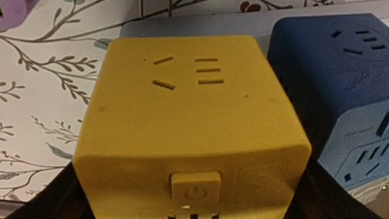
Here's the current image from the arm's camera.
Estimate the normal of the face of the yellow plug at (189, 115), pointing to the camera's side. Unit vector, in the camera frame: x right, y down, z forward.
(0.00, -0.68, -0.73)

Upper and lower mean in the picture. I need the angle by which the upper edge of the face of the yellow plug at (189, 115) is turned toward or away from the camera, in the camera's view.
away by 42 degrees

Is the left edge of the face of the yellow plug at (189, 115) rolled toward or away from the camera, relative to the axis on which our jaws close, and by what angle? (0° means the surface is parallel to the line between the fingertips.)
0 degrees

